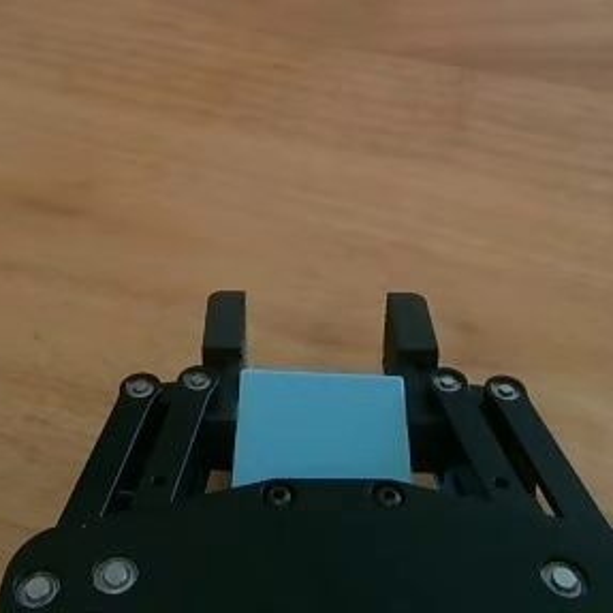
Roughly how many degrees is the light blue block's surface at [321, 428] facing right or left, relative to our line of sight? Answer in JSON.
{"direction": "right", "degrees": 2}
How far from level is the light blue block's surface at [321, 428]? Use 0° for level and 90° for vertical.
9 degrees
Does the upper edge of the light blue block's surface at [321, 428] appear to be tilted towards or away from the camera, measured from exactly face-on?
away
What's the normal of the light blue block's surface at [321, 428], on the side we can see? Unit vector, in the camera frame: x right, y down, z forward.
(0.02, -0.70, -0.72)
